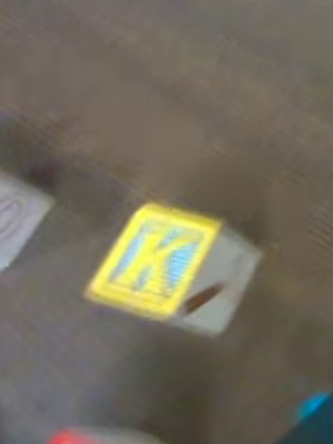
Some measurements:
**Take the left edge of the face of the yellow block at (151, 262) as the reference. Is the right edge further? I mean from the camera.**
no

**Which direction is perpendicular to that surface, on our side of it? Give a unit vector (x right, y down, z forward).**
[-0.53, -0.32, -0.79]

